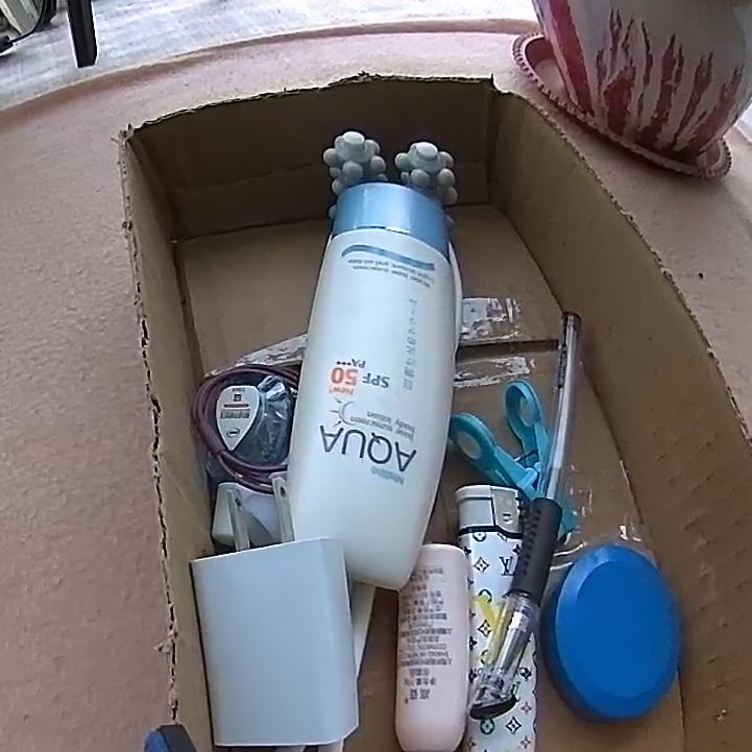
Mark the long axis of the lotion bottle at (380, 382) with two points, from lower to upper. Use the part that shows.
(349, 580) and (388, 183)
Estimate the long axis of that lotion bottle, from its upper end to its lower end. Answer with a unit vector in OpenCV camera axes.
x=-0.12, y=0.82, z=-0.55
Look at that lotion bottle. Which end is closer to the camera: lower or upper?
Lower.
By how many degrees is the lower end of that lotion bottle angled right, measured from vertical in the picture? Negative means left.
-6
